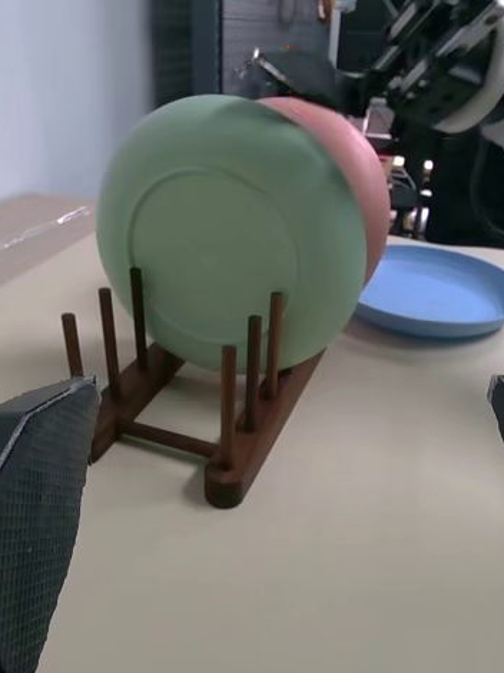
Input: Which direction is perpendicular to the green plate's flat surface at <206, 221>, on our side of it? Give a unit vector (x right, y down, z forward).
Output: (-0.36, 0.46, -0.81)
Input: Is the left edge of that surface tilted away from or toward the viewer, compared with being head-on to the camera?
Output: away
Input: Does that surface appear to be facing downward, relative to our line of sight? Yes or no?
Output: yes
